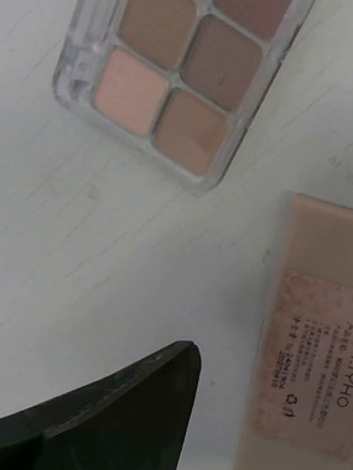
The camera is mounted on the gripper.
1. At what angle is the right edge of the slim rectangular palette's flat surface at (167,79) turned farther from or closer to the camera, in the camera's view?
Closer by 29°.
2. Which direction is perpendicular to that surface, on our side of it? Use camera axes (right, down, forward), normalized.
[-0.47, 0.20, -0.86]
